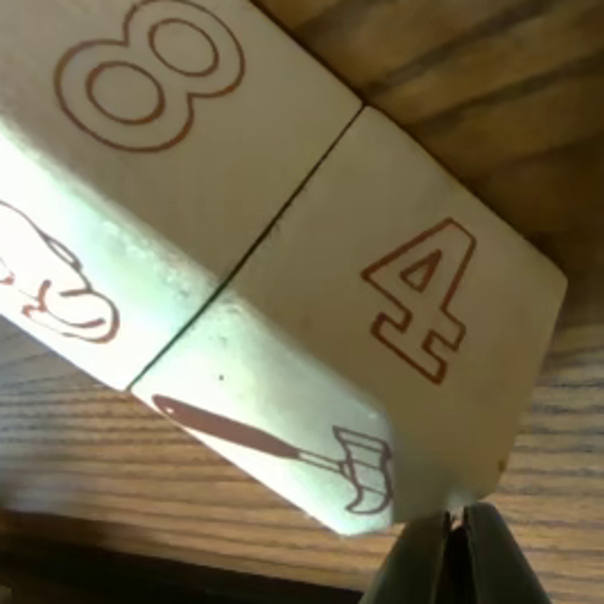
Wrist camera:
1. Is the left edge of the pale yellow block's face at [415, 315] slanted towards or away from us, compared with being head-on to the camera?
Towards.
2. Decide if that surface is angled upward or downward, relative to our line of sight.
Up.
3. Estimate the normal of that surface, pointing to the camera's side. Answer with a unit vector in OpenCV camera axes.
(0.36, -0.22, -0.91)
